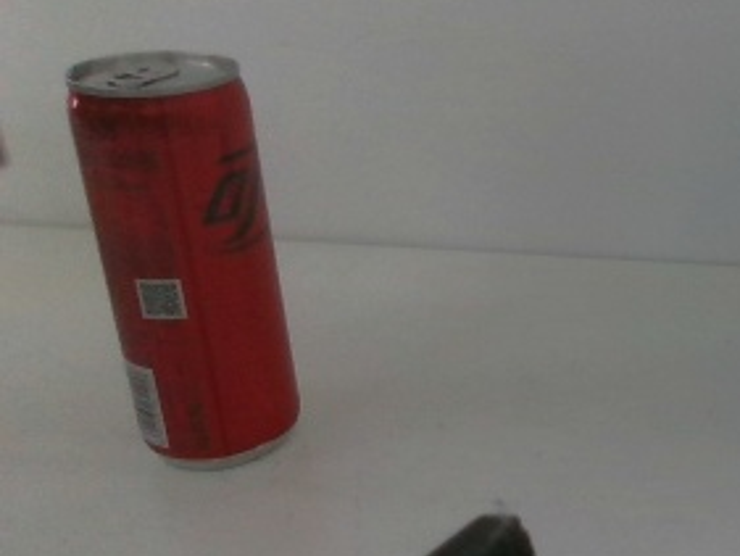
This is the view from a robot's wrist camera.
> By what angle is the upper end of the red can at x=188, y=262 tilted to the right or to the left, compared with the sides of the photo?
10° left
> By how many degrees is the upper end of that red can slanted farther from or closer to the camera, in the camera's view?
21° closer
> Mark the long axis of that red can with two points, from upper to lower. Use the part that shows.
x=151, y=52 and x=223, y=465
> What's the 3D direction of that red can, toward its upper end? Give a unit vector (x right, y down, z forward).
[-0.09, -0.92, -0.37]
